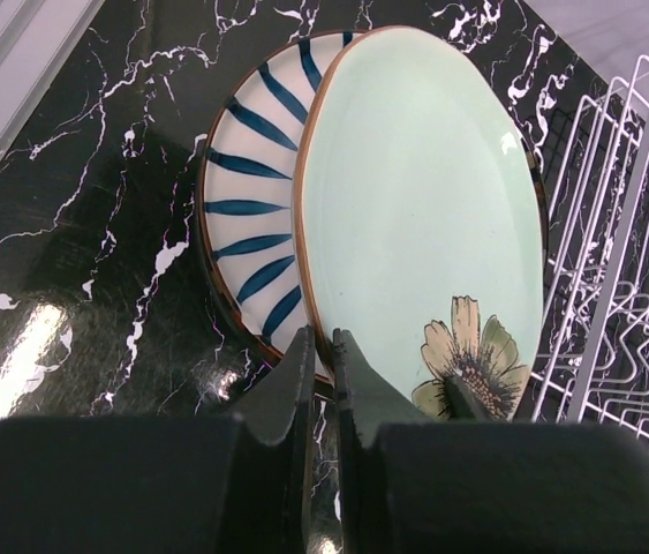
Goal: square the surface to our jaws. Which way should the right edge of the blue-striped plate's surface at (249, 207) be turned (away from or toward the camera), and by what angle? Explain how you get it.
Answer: Normal (right, down, forward): (0.46, -0.04, -0.89)
Line between the fingertips: (1.00, 0.01, -0.02)
Result: Turn it toward the camera by 29°
